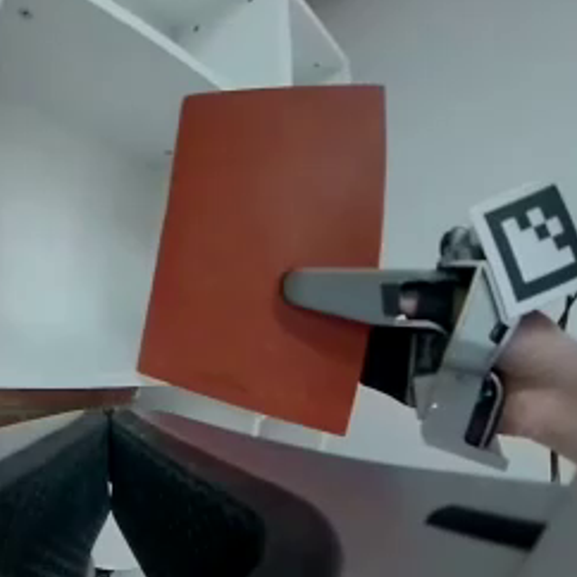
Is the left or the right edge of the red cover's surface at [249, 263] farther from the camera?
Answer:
Left.
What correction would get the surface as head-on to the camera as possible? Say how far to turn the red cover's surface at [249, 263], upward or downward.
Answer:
Turn it 5 degrees down.
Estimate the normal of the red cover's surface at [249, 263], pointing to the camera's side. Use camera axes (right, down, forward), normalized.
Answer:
x=-0.15, y=-0.02, z=-0.99
